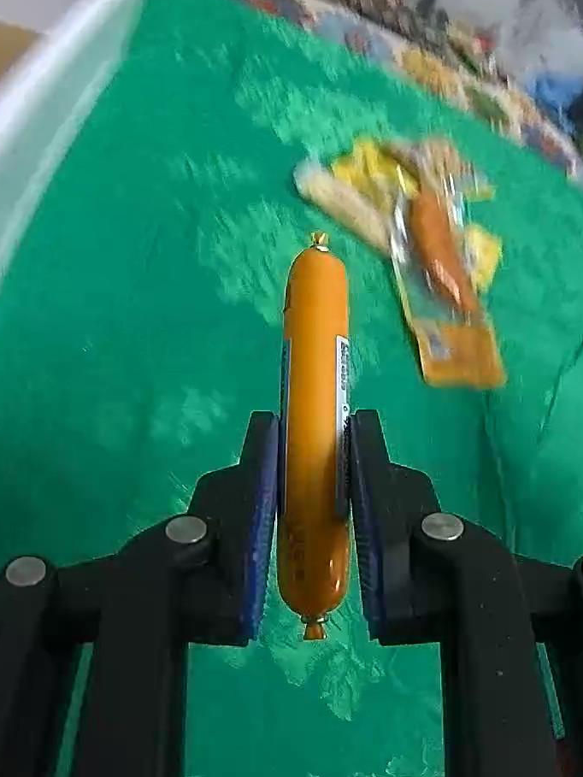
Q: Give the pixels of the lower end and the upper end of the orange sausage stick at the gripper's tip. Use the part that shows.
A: (312,639) and (315,233)
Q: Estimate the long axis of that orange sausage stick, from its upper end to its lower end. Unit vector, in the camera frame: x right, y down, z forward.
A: (-0.03, 0.94, -0.34)
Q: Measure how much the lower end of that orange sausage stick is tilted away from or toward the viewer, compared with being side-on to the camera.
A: 17° toward
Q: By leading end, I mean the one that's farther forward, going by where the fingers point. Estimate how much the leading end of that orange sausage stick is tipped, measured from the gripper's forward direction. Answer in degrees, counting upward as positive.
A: 45
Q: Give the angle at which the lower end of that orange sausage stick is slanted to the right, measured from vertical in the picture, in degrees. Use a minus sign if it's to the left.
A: -1
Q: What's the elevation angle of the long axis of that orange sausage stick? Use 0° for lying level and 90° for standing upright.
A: 9°
